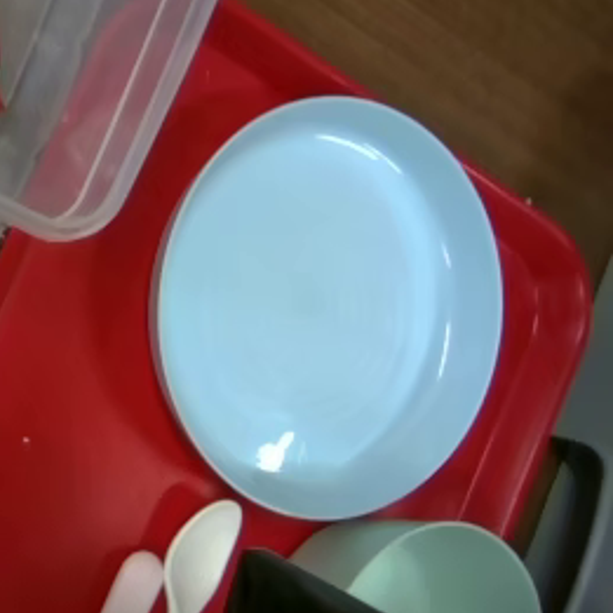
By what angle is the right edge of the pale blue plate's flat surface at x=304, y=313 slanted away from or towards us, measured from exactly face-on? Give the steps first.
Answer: Normal (right, down, forward): (0.70, 0.02, -0.72)
Result: 44° away
